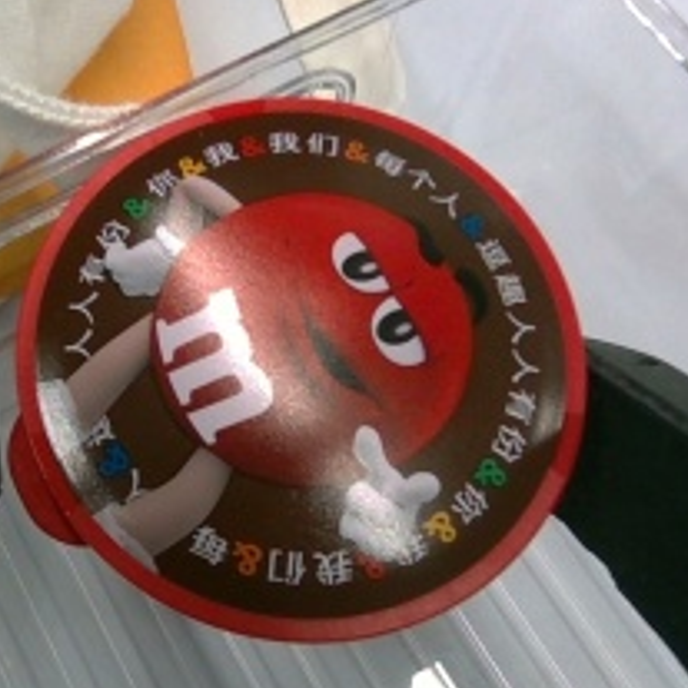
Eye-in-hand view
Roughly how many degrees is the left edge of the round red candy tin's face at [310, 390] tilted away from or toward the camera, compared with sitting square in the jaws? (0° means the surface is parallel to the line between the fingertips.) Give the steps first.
Normal (right, down, forward): x=0.19, y=-0.25, z=-0.95
Line between the fingertips: x=0.98, y=0.00, z=0.19
Result: 0°.
